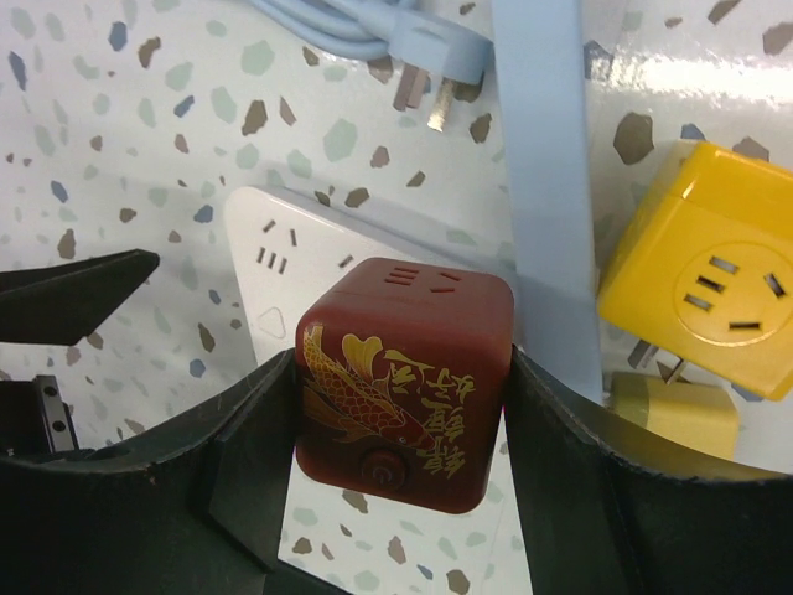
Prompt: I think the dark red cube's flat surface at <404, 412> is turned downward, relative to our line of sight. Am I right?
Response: Yes.

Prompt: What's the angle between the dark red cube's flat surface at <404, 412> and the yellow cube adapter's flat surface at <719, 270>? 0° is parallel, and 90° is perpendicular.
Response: 10°.

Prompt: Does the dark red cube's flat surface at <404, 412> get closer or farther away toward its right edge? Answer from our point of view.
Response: Closer.

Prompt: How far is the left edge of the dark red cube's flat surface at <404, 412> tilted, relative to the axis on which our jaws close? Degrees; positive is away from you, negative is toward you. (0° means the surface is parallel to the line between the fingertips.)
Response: 12

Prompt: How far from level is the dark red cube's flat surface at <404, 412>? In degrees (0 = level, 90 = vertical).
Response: 9°.

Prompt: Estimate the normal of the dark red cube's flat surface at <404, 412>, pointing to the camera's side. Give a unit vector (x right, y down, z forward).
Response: x=-0.23, y=0.29, z=-0.93

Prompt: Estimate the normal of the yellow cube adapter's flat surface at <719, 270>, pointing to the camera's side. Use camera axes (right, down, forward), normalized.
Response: x=-0.39, y=0.29, z=-0.88

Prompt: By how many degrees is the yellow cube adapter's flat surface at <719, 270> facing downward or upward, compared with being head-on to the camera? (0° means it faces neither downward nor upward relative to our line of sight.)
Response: Down by 14°.

